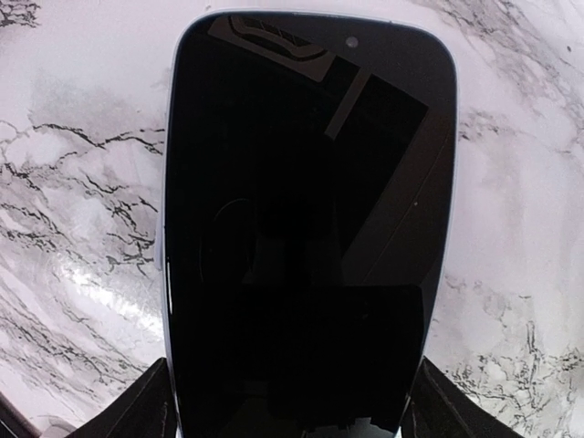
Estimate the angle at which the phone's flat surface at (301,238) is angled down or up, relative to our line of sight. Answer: 11 degrees down
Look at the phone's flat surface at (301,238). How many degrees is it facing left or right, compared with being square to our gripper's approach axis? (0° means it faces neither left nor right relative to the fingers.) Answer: 1 degree right
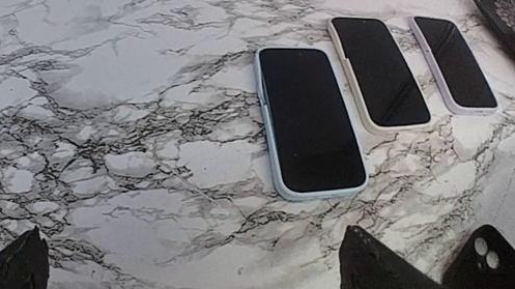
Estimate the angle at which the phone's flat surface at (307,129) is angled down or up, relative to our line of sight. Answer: 34 degrees up
